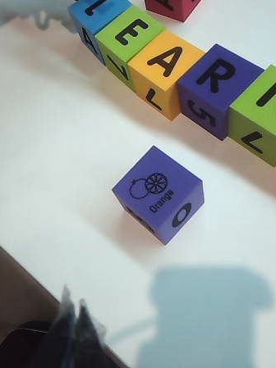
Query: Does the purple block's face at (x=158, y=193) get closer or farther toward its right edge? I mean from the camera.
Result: closer
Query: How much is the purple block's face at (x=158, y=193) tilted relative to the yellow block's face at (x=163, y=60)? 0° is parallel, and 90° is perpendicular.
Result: 1 degree
